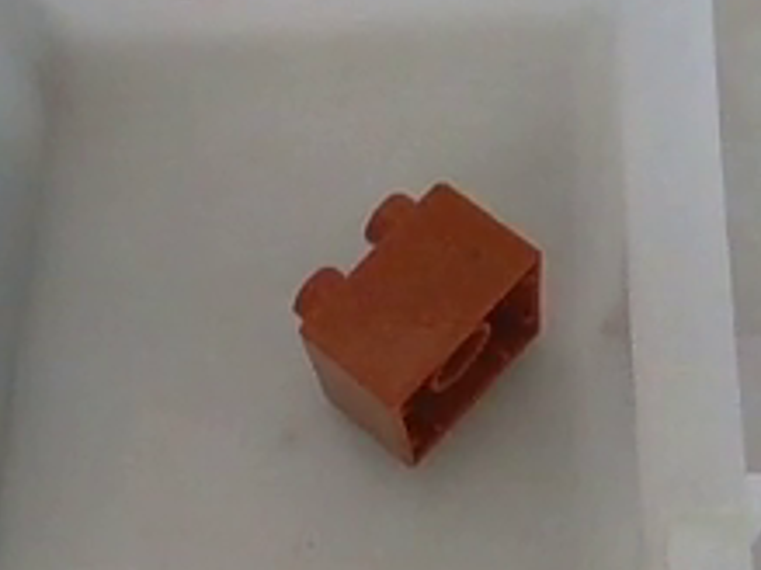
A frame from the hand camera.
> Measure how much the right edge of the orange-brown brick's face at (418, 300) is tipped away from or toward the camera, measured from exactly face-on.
Toward by 4°.
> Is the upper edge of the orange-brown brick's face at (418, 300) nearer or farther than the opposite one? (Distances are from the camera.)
Farther.
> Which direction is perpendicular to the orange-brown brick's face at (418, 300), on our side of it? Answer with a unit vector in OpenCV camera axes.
[-0.09, -0.38, -0.92]
